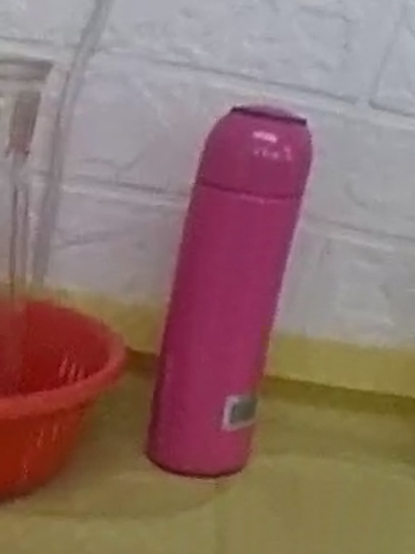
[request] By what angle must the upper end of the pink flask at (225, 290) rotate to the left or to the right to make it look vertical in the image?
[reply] Turn it left by 14°.
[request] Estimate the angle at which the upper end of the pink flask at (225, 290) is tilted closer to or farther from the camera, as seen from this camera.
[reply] Closer by 12°.
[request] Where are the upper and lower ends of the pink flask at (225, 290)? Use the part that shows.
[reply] (276, 108) and (187, 476)
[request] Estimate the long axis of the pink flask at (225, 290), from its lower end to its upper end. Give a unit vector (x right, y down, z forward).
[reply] [0.20, -0.96, -0.19]
